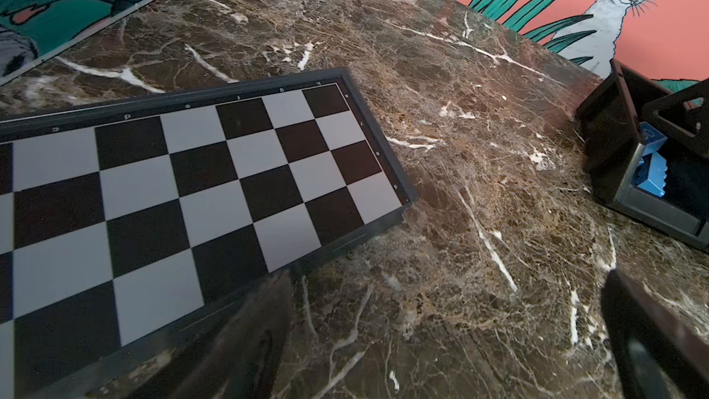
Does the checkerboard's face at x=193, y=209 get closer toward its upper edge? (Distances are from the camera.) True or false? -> false
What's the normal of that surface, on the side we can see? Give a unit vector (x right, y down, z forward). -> x=0.18, y=-0.44, z=-0.88
